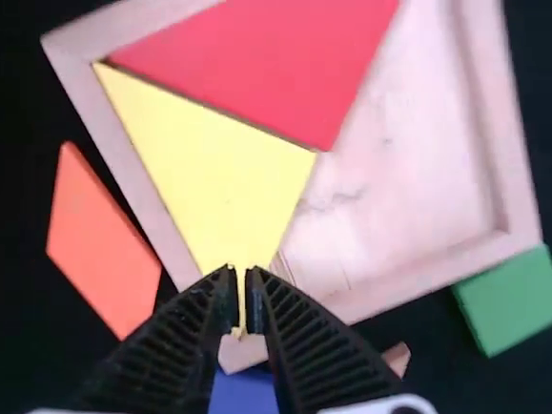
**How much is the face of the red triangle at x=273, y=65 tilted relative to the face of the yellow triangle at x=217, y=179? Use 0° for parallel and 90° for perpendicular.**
1 degree

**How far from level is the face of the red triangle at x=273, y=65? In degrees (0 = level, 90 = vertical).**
2 degrees

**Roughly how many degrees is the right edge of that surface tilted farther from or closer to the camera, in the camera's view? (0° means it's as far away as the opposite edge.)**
farther from the camera by 6 degrees

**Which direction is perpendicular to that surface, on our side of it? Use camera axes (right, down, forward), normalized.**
x=0.10, y=0.26, z=-0.96

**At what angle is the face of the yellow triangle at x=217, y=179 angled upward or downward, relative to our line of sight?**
downward by 12 degrees

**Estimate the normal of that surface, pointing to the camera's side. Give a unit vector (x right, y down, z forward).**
x=0.09, y=0.27, z=-0.96

